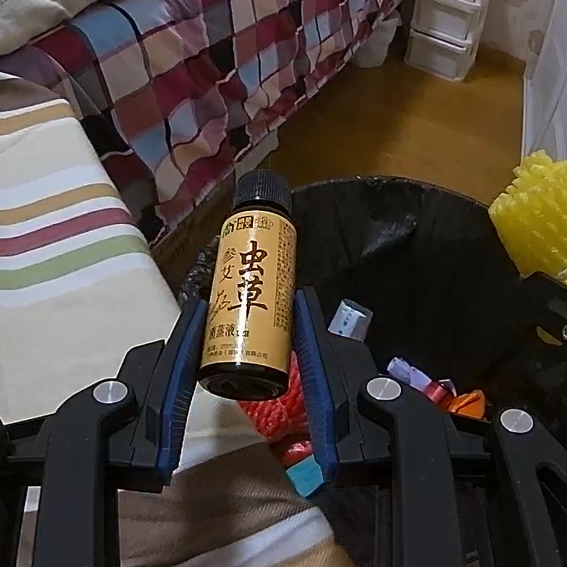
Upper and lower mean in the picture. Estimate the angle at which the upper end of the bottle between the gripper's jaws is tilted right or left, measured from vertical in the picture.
6° right

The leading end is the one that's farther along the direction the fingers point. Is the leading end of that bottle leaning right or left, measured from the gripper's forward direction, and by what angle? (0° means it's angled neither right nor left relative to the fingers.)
7° right

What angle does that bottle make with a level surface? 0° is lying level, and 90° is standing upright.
2°

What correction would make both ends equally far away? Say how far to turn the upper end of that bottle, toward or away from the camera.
Turn it 35° toward the camera

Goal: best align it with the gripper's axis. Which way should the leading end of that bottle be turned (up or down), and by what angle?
Turn it 31° down

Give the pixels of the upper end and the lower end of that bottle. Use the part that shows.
x=266, y=169 and x=242, y=400

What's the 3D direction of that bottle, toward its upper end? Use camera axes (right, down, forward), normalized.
x=0.04, y=-0.84, z=0.55

